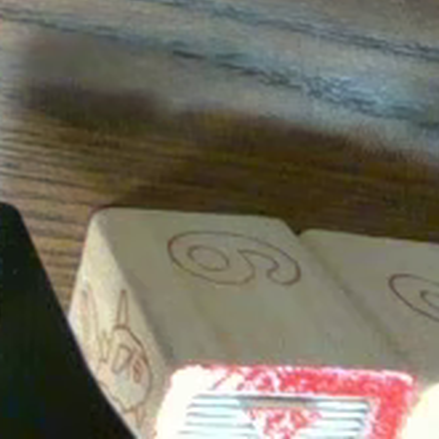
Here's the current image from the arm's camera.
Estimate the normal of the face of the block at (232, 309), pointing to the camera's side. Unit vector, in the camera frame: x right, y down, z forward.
[0.27, -0.82, -0.51]
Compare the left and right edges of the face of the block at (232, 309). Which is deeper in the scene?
Right
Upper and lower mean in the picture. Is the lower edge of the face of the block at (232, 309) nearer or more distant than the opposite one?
Nearer
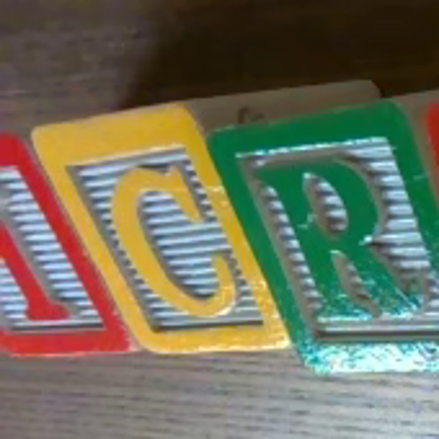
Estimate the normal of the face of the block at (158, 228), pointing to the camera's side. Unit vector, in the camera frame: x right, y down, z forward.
[-0.75, 0.29, -0.59]
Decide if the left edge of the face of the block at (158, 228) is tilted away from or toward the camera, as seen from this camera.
Away
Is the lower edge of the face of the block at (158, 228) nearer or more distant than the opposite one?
More distant
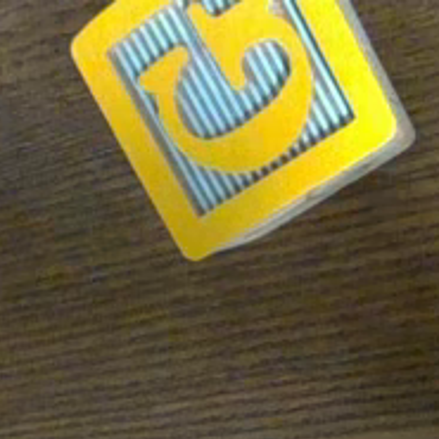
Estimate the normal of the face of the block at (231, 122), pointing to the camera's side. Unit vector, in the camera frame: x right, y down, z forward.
[-0.30, 0.03, -0.95]
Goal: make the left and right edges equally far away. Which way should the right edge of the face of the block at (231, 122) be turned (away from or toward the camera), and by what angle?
Turn it away from the camera by 17 degrees
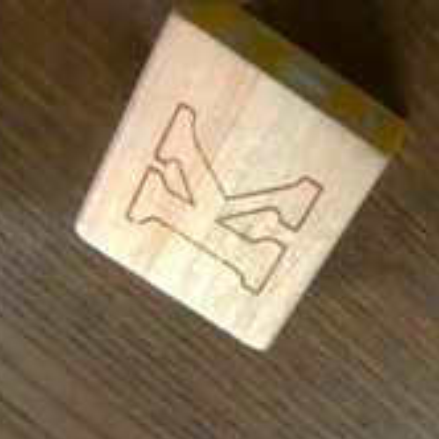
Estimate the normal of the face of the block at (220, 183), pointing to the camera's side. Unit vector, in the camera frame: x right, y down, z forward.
[-0.26, 0.20, -0.95]
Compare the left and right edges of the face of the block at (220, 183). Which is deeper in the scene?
Left
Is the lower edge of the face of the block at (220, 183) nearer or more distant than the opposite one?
More distant
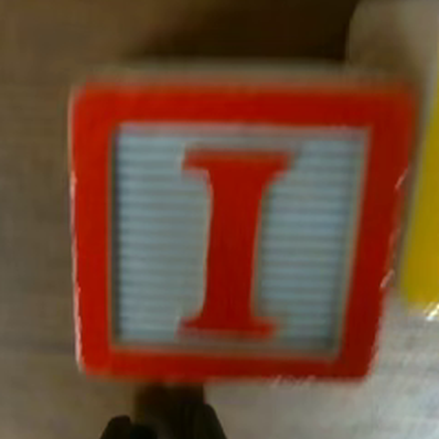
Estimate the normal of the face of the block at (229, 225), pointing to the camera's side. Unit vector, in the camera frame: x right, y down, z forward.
[0.03, 0.32, -0.95]
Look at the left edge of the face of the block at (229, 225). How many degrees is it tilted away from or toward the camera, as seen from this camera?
Toward by 3 degrees
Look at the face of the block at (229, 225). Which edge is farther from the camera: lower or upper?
Lower
